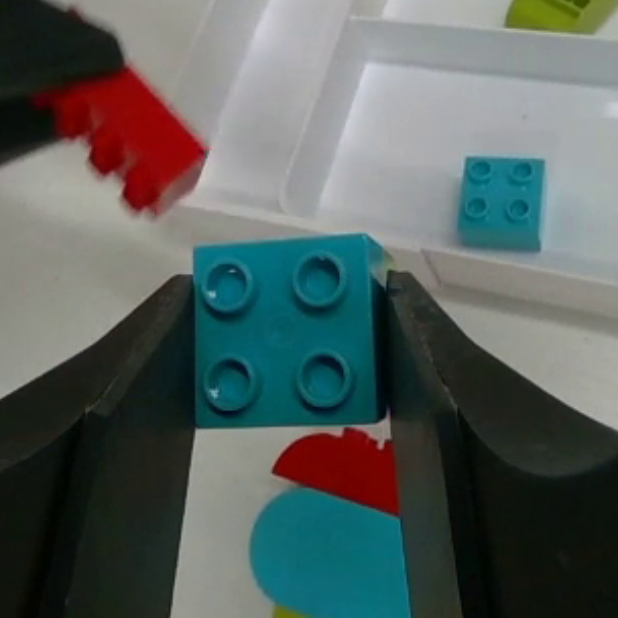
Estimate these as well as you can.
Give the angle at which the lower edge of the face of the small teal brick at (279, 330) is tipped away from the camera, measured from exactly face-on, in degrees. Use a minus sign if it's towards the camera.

0

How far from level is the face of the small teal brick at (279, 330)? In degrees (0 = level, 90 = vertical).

19 degrees.

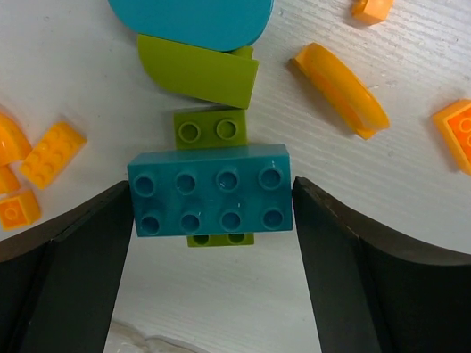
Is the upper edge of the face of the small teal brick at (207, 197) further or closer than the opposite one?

Closer.

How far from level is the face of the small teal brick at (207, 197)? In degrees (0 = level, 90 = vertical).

2 degrees.

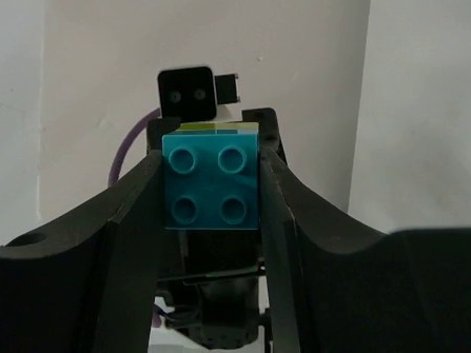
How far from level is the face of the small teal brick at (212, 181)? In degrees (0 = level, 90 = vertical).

83 degrees.

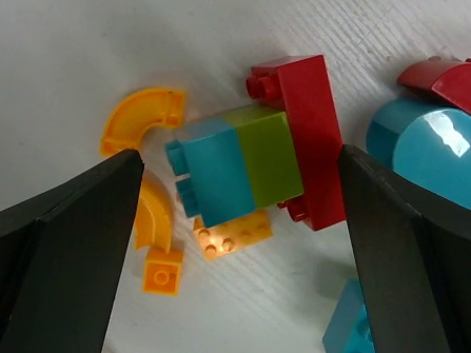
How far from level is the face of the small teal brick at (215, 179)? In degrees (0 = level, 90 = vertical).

1 degree.

